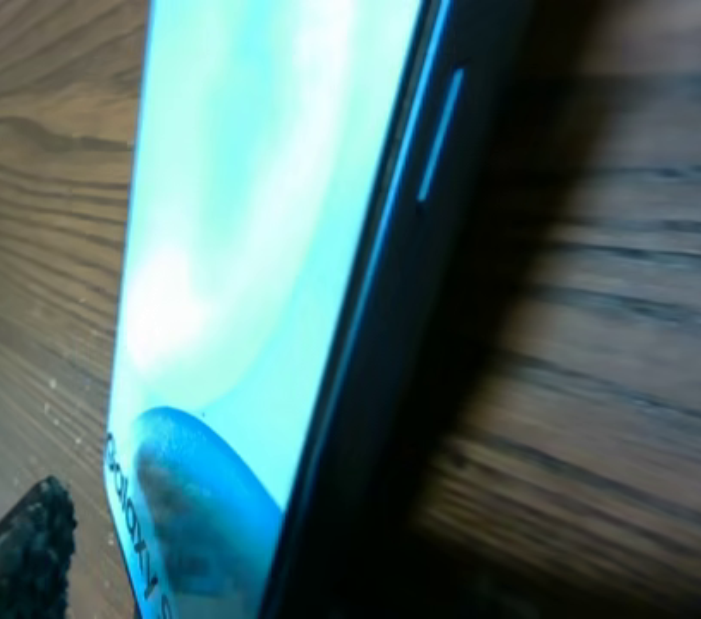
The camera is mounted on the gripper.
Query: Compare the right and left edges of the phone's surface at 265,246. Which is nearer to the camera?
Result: right
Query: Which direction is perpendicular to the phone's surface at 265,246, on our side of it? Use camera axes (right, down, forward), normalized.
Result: [-0.67, 0.06, -0.74]
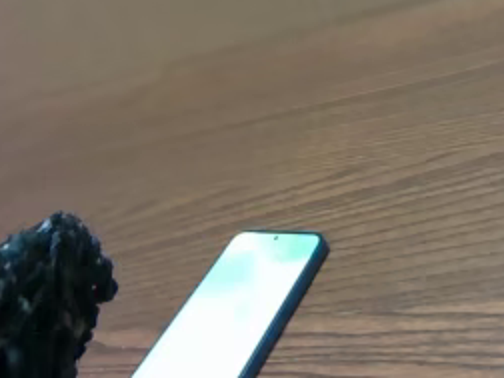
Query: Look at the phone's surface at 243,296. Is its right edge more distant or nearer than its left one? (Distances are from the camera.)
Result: nearer
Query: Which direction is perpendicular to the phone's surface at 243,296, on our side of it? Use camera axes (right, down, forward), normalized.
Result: [-0.48, -0.72, -0.50]
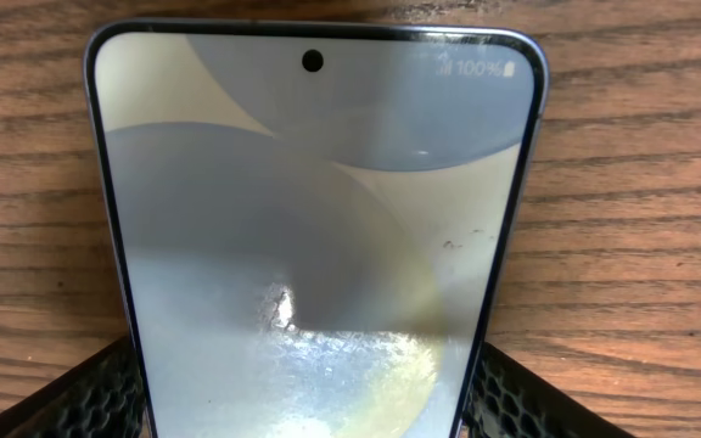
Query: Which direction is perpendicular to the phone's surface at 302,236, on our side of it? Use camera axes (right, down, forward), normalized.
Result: [0.08, 0.38, -0.92]
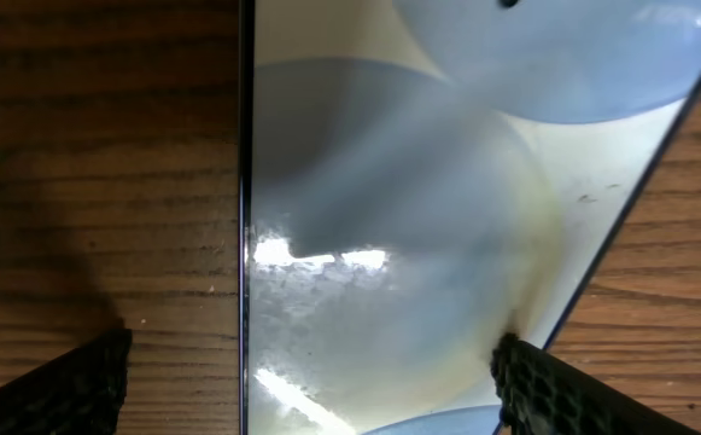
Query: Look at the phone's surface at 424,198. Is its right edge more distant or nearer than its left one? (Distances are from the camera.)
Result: more distant
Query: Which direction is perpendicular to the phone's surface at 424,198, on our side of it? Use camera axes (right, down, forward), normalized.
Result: [0.14, 0.49, -0.86]
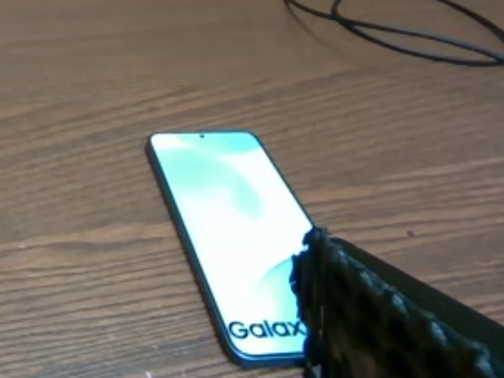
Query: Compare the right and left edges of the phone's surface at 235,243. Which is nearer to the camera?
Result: left
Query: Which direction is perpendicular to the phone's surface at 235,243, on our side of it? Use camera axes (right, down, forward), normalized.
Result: [0.25, -0.73, -0.63]
